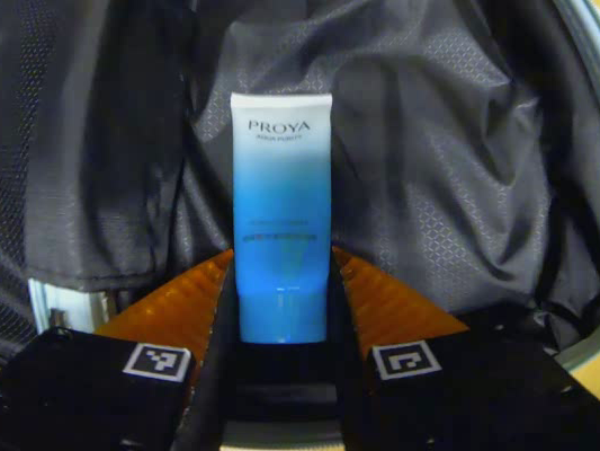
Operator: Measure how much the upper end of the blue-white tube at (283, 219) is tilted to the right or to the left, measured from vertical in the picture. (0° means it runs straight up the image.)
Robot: right by 2°
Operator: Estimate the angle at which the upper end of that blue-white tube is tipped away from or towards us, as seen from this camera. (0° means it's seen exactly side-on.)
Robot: away by 6°
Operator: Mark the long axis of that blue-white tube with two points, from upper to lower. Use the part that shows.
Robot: (286, 94) and (279, 343)
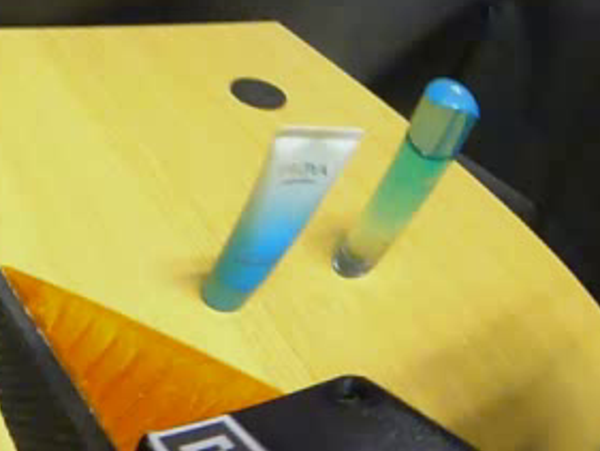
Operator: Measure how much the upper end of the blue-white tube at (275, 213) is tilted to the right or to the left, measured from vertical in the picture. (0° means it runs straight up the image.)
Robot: right by 31°
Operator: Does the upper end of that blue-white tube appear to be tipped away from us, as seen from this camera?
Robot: no
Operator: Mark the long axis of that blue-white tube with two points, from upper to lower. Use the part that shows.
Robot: (327, 116) and (214, 307)
